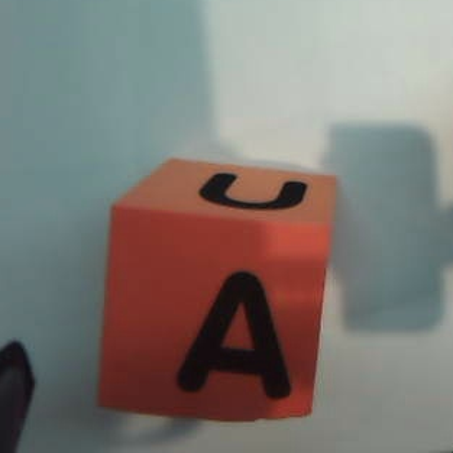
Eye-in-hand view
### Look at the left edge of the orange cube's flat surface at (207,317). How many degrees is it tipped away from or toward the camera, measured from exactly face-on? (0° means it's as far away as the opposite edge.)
13 degrees away

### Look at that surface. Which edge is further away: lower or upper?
Lower

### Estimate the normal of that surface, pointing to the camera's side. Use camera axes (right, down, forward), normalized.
[-0.18, 0.28, -0.94]

